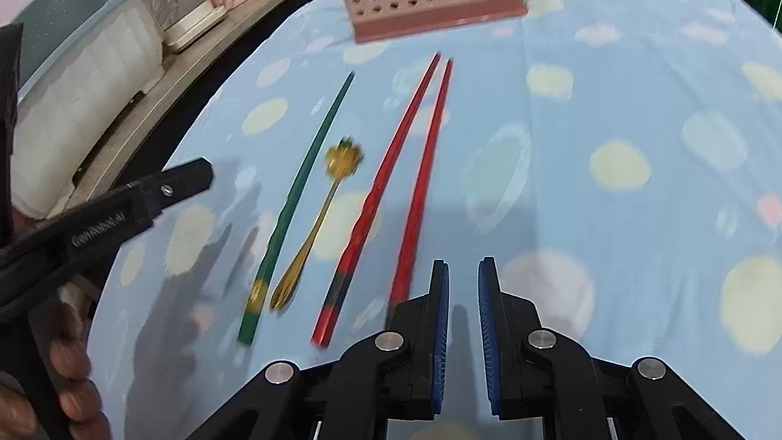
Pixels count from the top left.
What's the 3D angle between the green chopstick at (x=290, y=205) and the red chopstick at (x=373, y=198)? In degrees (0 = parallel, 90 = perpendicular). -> 7 degrees
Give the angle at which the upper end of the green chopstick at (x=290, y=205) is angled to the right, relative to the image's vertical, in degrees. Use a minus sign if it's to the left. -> 22
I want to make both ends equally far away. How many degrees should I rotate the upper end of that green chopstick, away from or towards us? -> turn it towards us by 35 degrees
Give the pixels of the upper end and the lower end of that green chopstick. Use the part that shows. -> (x=353, y=72) and (x=243, y=344)
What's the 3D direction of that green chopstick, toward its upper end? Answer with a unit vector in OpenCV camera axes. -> [0.19, -0.83, 0.53]
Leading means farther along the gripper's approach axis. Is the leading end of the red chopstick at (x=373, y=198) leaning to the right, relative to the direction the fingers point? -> yes
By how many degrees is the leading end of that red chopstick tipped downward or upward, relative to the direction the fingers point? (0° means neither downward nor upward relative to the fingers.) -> up by 37 degrees
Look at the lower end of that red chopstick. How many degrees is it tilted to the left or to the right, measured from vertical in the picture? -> left by 22 degrees
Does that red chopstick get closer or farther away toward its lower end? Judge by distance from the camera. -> closer
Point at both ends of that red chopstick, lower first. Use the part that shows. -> (x=318, y=345) and (x=438, y=53)
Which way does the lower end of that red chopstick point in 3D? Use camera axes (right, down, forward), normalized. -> [-0.30, 0.83, -0.47]
